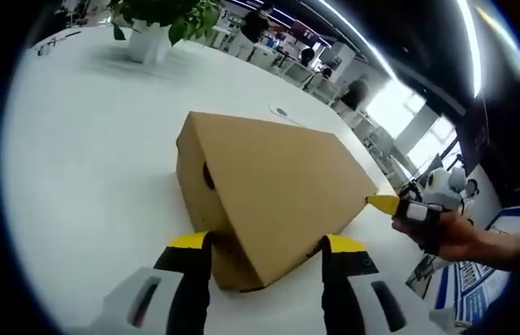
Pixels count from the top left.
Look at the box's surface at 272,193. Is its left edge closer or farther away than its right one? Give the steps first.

Normal (right, down, forward): x=0.47, y=-0.61, z=-0.64
Result: Closer

